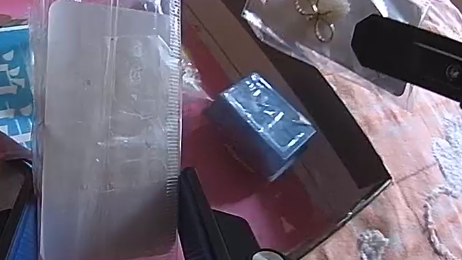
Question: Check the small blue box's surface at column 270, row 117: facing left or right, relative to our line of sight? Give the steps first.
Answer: Normal (right, down, forward): [0.39, -0.52, -0.76]
Result: right

